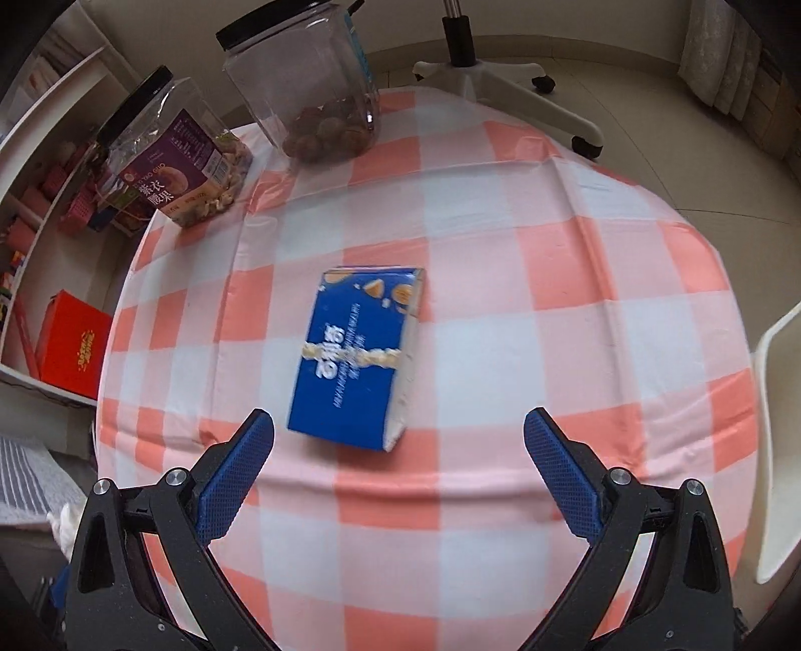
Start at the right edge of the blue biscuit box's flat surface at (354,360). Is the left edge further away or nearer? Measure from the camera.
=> Further away
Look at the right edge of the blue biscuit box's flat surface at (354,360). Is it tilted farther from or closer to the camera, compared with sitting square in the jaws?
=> Closer
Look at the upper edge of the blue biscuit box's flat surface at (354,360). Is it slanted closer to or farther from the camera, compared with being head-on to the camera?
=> Farther
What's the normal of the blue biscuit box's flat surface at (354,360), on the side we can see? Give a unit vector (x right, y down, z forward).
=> [-0.23, -0.34, -0.91]
